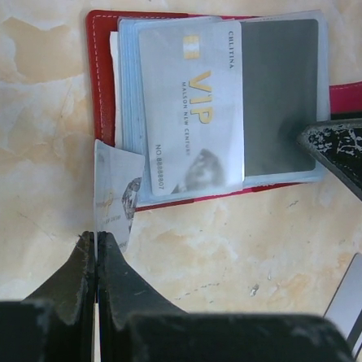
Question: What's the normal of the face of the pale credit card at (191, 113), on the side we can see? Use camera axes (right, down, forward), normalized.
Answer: (0.45, 0.13, -0.88)

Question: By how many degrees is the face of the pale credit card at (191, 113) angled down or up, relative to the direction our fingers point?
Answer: 40 degrees up.

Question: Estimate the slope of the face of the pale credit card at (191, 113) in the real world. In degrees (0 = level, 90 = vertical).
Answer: 6 degrees.

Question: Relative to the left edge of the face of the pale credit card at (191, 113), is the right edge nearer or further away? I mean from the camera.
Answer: Further away.

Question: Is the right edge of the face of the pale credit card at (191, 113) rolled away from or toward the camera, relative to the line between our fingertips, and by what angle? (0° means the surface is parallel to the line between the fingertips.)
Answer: 14 degrees away.

